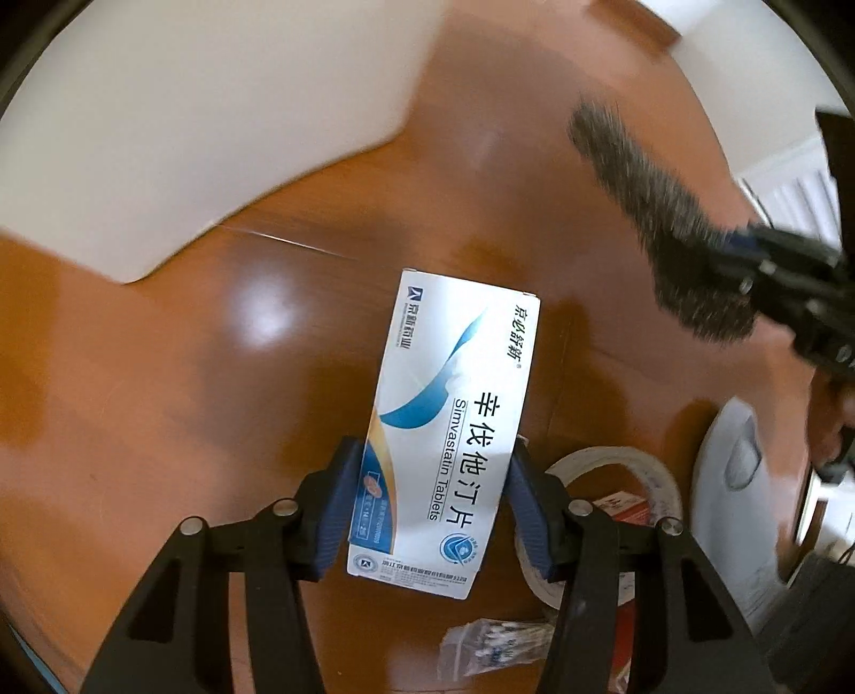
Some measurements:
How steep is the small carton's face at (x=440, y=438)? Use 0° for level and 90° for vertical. 21 deg.
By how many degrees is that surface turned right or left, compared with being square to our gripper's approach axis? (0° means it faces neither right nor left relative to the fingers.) Left by 7 deg.
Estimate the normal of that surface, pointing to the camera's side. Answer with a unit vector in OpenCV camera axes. [-0.09, -0.10, -0.99]
